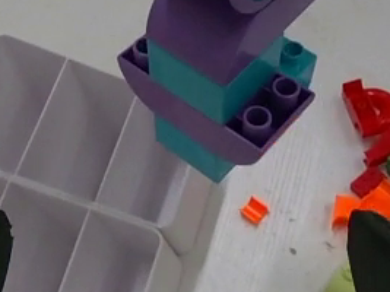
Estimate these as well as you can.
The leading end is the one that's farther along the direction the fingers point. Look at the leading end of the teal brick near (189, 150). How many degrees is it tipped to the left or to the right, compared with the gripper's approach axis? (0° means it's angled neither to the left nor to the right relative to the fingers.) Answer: left by 53°
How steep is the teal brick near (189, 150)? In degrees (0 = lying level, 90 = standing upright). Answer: 11°
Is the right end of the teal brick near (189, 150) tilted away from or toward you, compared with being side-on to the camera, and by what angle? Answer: toward by 14°
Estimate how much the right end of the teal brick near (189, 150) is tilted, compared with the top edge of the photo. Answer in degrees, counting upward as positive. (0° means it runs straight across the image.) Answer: -36
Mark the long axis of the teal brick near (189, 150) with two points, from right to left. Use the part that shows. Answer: (226, 177) and (152, 123)
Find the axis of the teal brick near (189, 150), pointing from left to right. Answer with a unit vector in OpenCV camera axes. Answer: (0.79, 0.56, -0.24)
